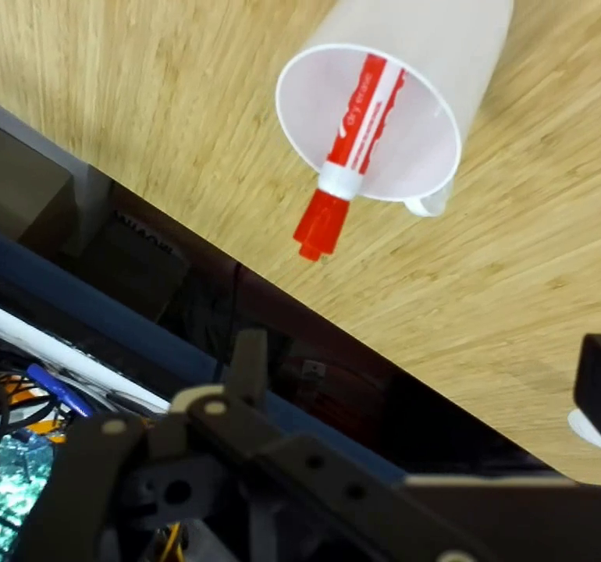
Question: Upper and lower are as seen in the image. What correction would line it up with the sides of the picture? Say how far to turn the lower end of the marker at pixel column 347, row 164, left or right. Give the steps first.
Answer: Ends: lower column 308, row 259; upper column 389, row 60
Result: turn it 22 deg right

